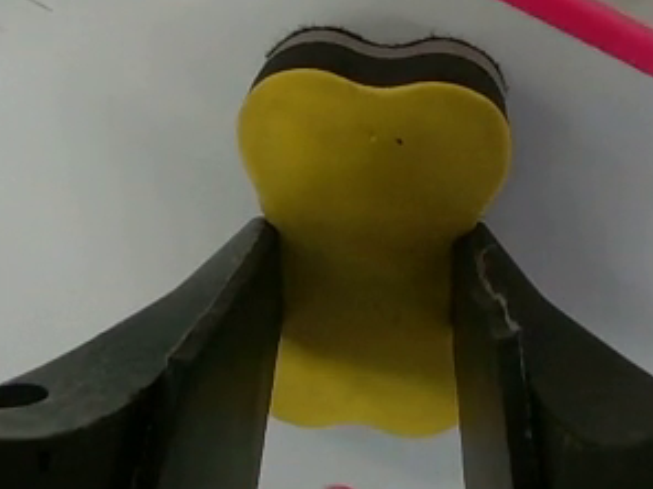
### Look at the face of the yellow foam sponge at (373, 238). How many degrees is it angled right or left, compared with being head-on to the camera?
Left by 5°.

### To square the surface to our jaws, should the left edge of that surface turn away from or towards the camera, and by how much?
Turn it towards the camera by 2°.

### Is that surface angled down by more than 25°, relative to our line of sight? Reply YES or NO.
YES

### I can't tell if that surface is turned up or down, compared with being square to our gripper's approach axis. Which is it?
Up.

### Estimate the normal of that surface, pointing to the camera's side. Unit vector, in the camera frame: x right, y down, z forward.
[-0.12, 0.59, -0.80]

